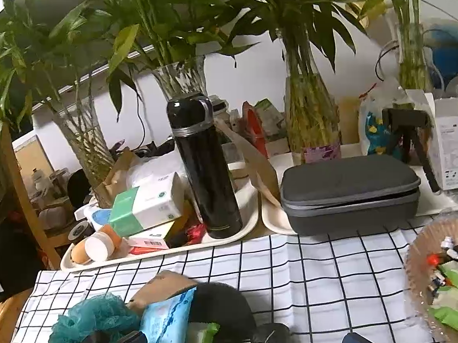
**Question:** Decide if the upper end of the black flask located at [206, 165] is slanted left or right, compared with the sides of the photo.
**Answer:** left

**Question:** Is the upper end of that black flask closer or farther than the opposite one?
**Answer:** closer

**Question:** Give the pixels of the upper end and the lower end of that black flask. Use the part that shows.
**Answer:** [186, 94] and [226, 237]

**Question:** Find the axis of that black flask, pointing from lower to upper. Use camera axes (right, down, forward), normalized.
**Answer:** (-0.22, -0.89, -0.41)

